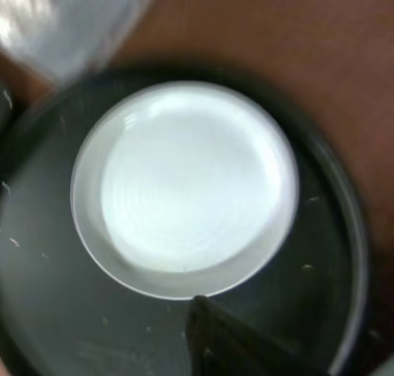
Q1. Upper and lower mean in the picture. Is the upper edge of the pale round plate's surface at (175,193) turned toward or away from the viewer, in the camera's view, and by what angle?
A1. away from the viewer by 6°

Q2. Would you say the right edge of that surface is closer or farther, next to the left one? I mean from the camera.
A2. closer

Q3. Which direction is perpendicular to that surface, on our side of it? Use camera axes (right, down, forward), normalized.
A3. (-0.14, -0.11, -0.98)

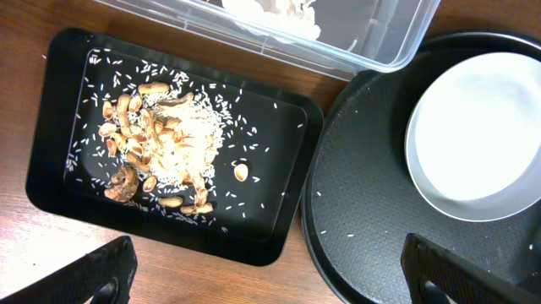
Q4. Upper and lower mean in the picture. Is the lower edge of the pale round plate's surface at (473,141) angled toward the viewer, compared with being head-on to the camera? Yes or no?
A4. no

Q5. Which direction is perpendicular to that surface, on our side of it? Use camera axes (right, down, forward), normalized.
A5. (0.02, 0.17, -0.99)

